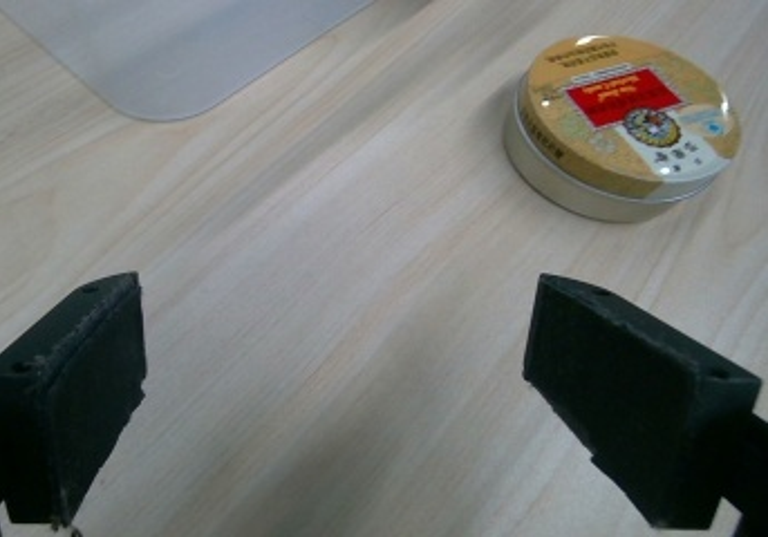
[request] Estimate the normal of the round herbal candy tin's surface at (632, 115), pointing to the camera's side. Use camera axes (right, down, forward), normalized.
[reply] (0.17, -0.47, -0.86)
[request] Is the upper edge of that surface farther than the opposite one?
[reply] Yes.
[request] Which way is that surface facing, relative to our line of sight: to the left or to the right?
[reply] To the right.
